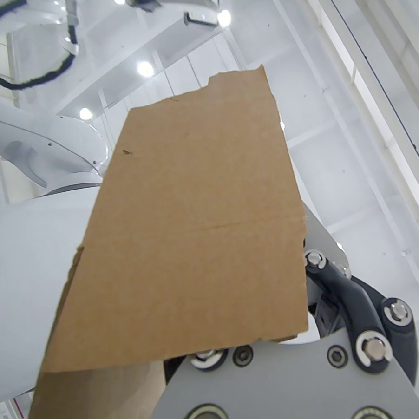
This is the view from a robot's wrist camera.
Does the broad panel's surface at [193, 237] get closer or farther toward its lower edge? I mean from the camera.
closer
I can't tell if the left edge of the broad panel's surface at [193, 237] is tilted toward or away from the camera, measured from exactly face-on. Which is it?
away from the camera
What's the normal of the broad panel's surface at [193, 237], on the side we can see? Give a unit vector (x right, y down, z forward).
(-0.27, -0.48, -0.84)
